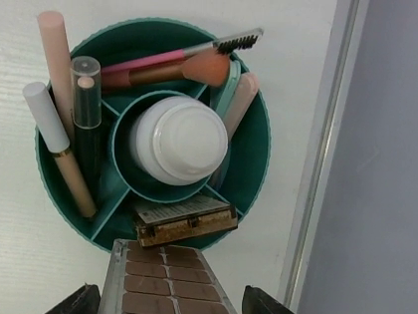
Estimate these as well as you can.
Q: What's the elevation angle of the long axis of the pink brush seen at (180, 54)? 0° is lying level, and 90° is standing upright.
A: 38 degrees.
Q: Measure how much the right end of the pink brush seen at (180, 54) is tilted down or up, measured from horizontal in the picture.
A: 12 degrees up.
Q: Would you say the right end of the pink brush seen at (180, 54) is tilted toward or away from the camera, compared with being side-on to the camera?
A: Toward.
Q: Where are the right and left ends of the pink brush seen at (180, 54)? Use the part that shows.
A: (262, 36) and (101, 71)
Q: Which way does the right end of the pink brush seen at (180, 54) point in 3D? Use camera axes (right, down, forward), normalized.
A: (0.93, -0.07, -0.37)
